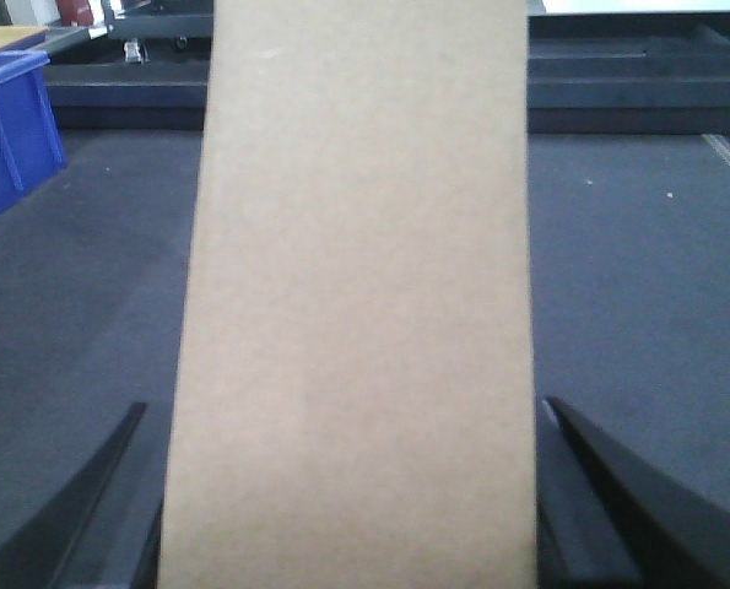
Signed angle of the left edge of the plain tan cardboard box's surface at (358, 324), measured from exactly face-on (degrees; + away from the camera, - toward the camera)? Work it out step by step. Normal (right, down, forward): x=0.02, y=-0.13, z=-0.99
Result: -1
